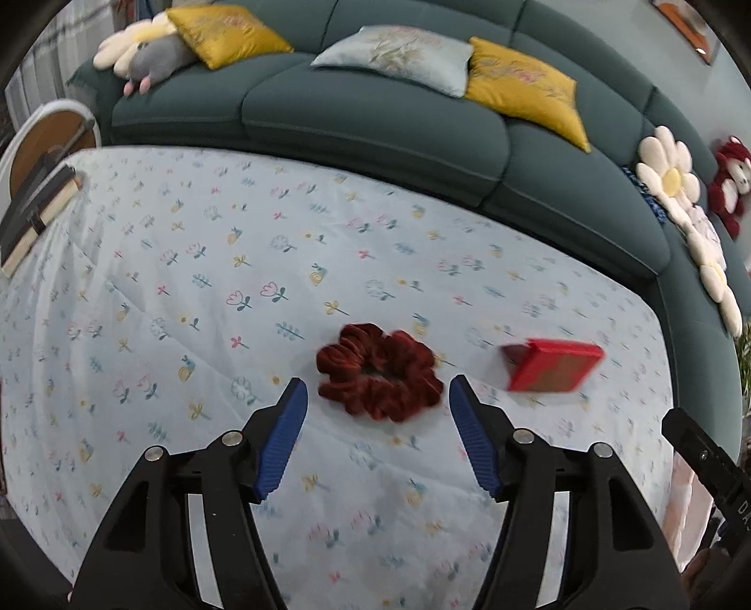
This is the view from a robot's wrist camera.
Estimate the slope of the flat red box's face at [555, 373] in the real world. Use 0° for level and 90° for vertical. 66 degrees.
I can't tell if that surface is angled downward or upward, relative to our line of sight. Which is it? Downward.
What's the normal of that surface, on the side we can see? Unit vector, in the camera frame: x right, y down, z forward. x=-0.02, y=0.60, z=-0.80
